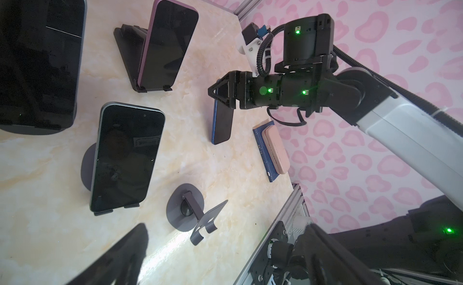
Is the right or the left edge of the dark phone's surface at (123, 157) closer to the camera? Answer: The left edge
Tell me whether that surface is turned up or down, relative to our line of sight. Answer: Down
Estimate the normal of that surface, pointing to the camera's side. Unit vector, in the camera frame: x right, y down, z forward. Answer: x=0.65, y=0.48, z=-0.59
